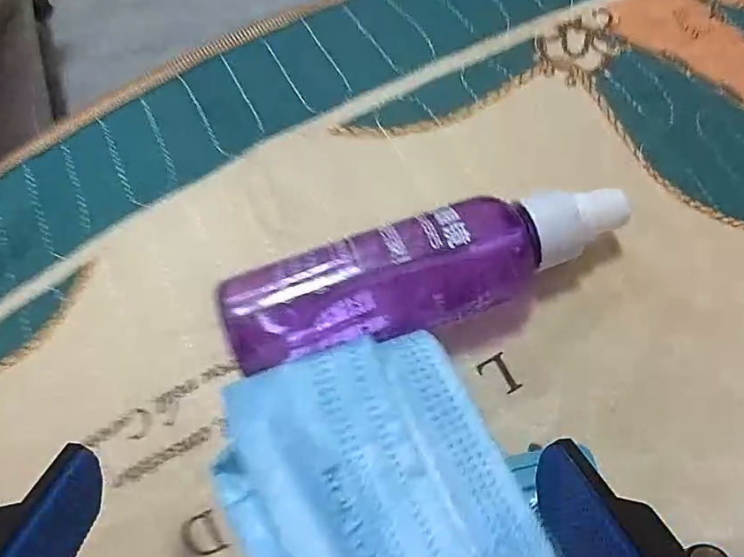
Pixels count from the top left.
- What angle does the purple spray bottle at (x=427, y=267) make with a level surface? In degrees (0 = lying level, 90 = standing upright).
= 5°
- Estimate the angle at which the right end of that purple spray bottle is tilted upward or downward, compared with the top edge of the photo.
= 18° up
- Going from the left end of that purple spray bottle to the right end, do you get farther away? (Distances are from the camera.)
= yes
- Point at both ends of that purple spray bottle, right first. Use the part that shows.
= (x=628, y=202) and (x=225, y=333)
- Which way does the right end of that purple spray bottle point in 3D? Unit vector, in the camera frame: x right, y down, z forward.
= x=0.94, y=-0.30, z=0.18
